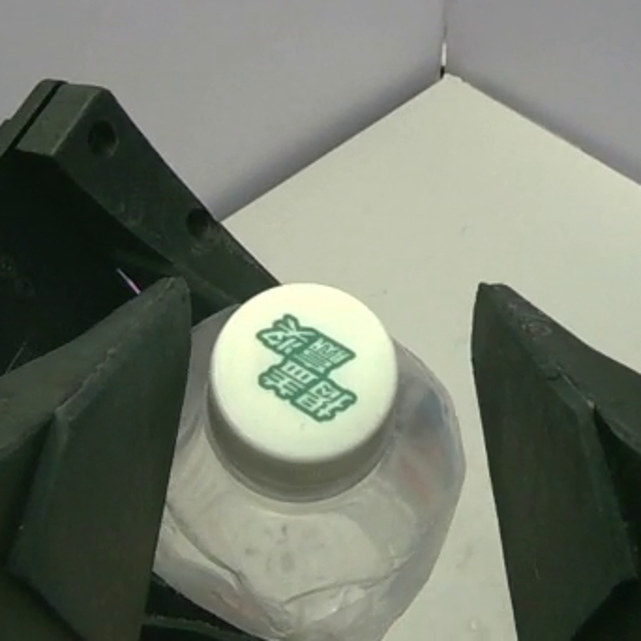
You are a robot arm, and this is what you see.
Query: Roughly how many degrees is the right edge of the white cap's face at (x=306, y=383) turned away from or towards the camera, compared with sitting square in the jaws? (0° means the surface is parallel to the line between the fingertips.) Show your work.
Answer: Normal (right, down, forward): x=0.02, y=-0.40, z=-0.92
Line between the fingertips: x=1.00, y=0.00, z=-0.02
Result: 2° away from the camera
